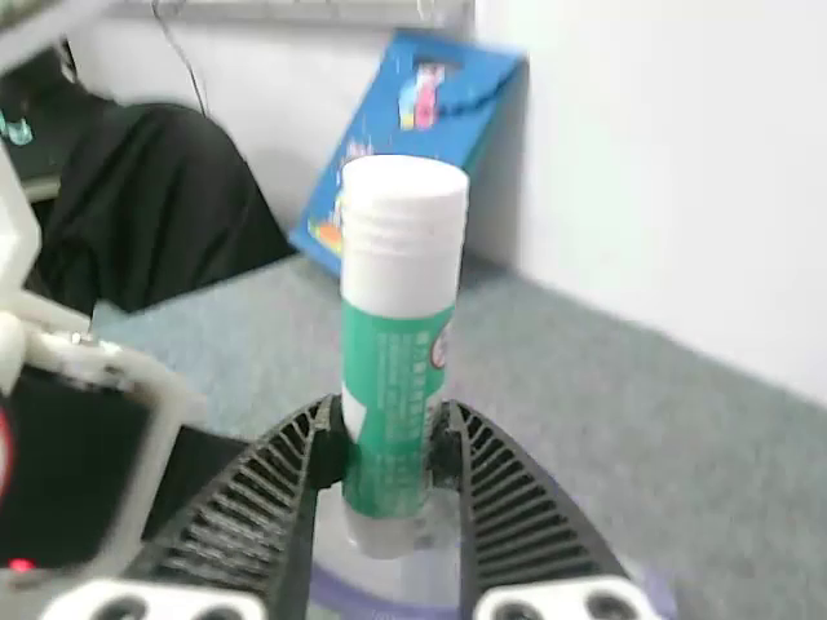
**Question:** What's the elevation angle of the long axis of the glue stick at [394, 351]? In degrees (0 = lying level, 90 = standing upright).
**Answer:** 82°

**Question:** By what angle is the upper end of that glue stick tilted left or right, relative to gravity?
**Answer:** Right by 8°

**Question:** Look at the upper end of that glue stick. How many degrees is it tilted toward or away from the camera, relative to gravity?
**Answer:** Away by 3°

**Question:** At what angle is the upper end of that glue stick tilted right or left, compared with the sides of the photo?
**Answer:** Right by 3°

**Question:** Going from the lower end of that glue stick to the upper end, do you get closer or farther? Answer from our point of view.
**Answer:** Closer

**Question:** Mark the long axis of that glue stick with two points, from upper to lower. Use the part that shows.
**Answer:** [405, 155] and [383, 557]

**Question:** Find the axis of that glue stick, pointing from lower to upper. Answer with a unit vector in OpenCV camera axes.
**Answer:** x=0.06, y=-0.88, z=-0.47

